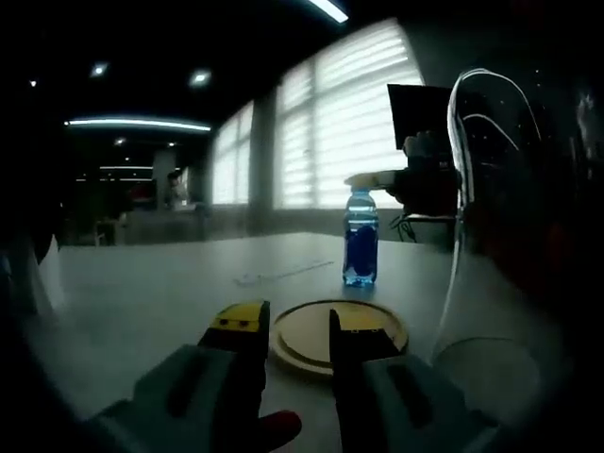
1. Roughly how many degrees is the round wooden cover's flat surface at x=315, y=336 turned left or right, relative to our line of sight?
1 degree right.
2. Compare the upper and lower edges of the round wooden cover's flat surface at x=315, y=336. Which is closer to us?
Lower.
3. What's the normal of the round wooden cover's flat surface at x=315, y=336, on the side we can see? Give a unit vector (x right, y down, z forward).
x=0.00, y=-1.00, z=-0.09
